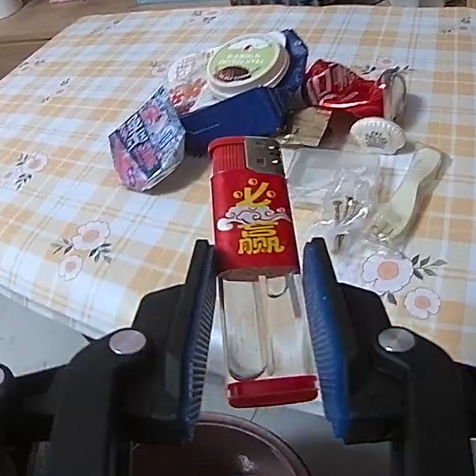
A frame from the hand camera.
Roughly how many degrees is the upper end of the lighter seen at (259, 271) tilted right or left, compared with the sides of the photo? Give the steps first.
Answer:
Ends: upper (242, 136); lower (278, 405)
Result: 8° left.
